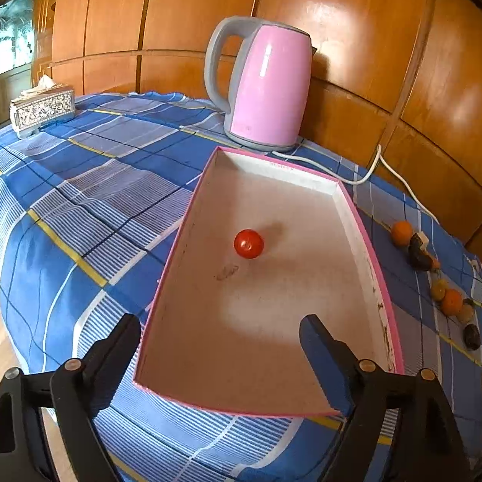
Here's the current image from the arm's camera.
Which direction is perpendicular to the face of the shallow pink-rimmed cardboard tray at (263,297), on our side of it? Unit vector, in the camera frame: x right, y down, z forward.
x=0.21, y=-0.69, z=-0.70

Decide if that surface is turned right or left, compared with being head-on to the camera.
right

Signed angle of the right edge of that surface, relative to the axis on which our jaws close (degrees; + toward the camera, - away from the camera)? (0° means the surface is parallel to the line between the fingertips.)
-8

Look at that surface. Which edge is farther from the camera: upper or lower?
upper

